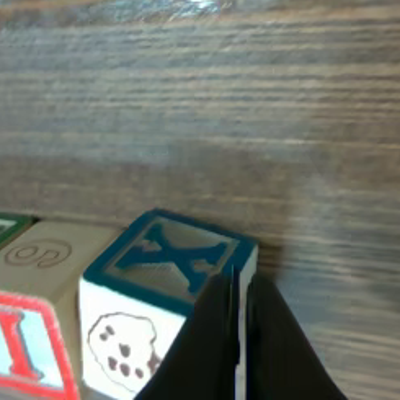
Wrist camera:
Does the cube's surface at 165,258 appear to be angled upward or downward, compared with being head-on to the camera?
Up.
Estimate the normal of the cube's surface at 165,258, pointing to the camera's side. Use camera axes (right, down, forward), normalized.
[0.01, -0.83, -0.55]
